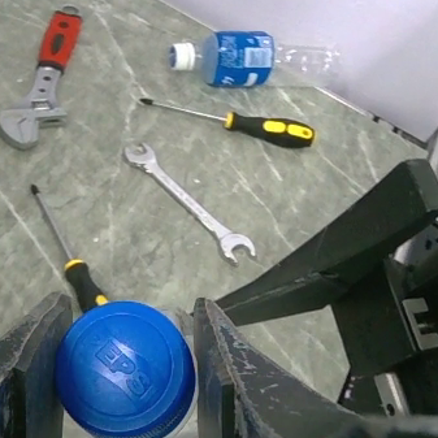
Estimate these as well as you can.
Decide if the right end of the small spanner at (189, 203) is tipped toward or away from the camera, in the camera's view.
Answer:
toward the camera
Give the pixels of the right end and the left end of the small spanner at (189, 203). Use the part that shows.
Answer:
(250, 260) and (128, 145)
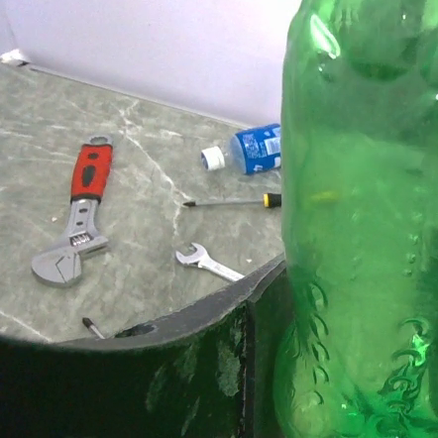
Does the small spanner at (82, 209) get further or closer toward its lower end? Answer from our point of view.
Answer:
closer
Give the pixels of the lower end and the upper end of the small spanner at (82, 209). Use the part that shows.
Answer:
(61, 287) and (103, 134)
